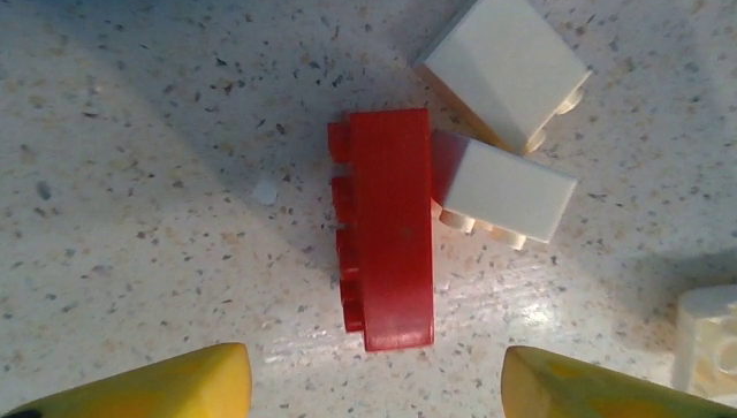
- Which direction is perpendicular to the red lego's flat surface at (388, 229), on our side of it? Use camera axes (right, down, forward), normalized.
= x=0.08, y=0.24, z=-0.97
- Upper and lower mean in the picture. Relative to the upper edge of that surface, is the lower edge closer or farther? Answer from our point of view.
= Farther
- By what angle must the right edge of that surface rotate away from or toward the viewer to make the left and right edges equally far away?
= Turn it 7° toward the viewer
